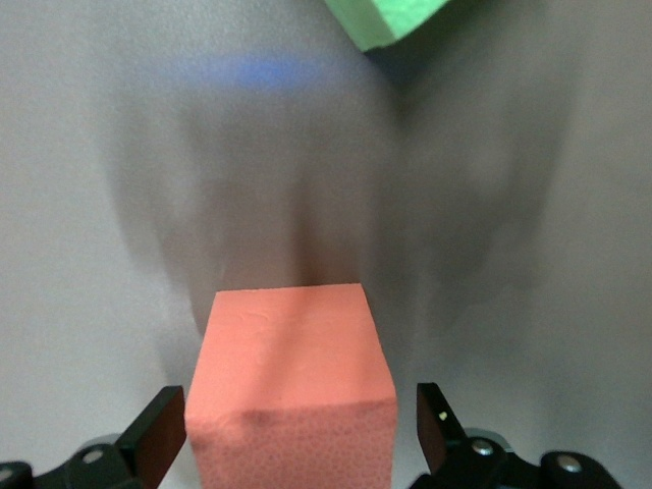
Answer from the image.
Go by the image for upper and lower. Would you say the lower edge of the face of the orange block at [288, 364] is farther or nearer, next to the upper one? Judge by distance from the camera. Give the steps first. Normal (right, down, forward): [-0.01, -0.90, -0.43]
Result: Nearer
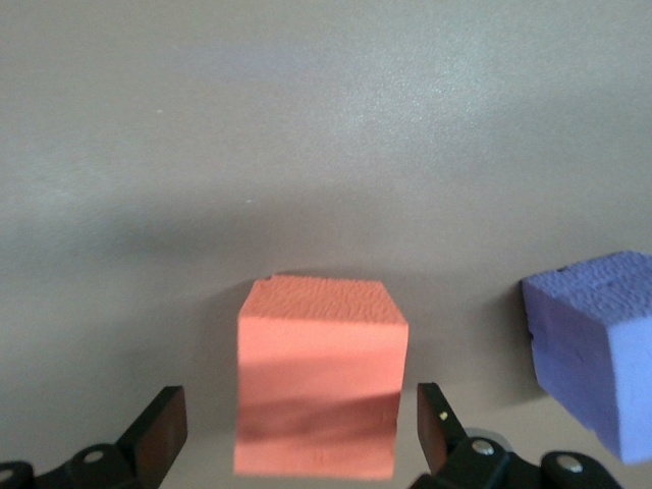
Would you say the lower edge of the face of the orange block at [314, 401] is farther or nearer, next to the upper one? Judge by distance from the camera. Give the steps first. Normal (right, down, forward): [0.03, 0.21, -0.98]
Result: Farther
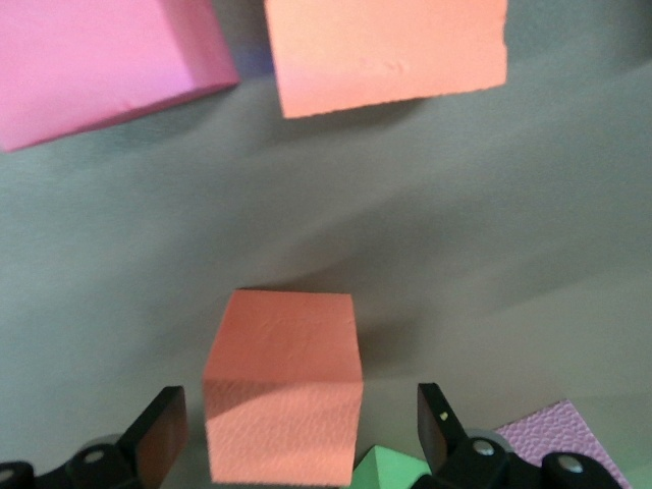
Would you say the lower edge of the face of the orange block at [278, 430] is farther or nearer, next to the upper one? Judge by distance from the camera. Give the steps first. Normal (right, down, forward): [-0.04, 0.39, -0.92]
Result: Farther
